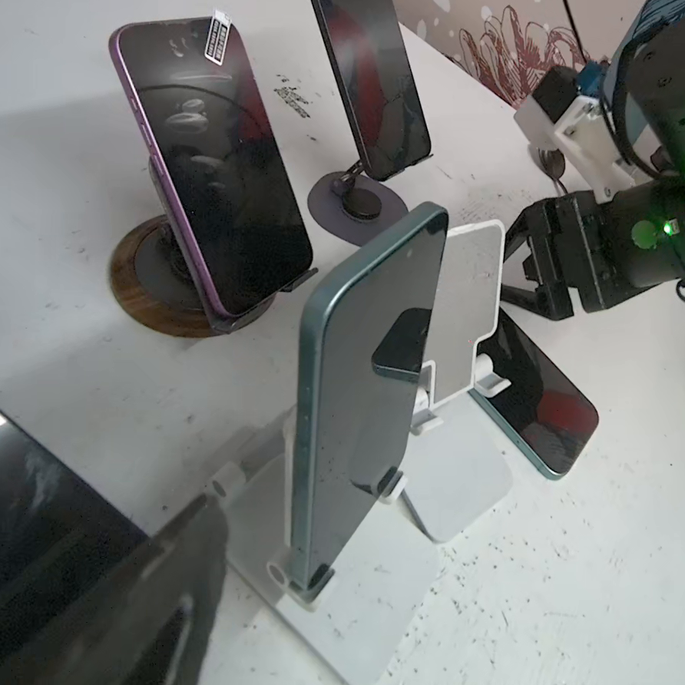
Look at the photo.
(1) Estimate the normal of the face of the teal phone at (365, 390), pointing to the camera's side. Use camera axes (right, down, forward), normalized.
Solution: x=0.78, y=0.47, z=-0.41
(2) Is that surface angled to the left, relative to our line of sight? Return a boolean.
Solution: false
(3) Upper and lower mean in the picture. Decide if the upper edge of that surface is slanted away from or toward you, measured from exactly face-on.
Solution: toward
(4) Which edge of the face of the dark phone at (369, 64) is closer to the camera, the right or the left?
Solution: left
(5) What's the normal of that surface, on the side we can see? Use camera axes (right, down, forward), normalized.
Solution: x=0.62, y=0.10, z=-0.78
